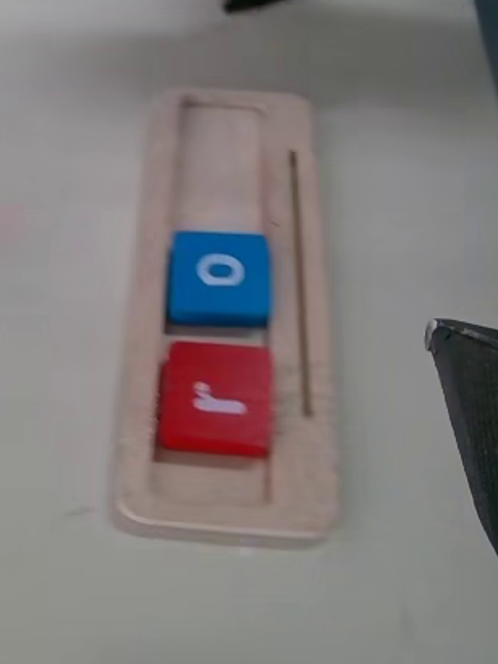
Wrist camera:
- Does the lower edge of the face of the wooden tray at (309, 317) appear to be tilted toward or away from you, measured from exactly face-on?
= Toward me.
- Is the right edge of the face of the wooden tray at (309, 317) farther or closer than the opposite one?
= Farther.
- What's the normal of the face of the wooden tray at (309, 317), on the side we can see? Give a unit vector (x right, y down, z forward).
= x=0.18, y=-0.49, z=-0.85
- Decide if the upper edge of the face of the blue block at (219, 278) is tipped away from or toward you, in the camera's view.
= Away from me.
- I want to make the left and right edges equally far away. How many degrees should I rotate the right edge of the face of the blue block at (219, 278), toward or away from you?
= Turn it 8 degrees toward me.
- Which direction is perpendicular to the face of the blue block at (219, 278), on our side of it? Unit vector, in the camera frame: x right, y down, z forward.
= x=0.16, y=-0.45, z=-0.88
